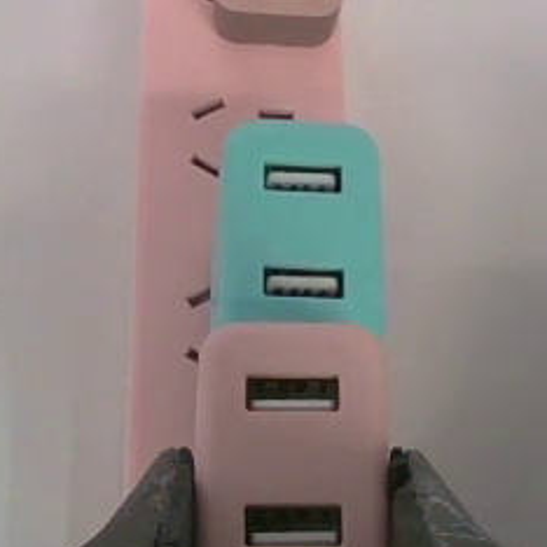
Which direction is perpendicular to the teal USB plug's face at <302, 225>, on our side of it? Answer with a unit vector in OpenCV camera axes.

x=0.05, y=-0.39, z=-0.92

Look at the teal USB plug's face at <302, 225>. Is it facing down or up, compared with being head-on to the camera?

up

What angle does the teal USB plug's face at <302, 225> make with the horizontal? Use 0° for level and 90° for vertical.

2 deg

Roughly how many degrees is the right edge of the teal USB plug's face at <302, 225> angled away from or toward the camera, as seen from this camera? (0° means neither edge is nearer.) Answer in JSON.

{"direction": "away", "degrees": 5}

